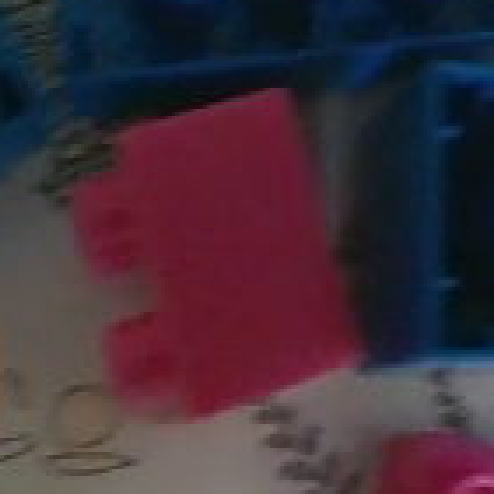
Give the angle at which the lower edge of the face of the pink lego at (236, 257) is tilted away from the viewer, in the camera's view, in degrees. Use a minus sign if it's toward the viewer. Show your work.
Normal (right, down, forward): [0.09, -0.10, -0.99]
Result: -6
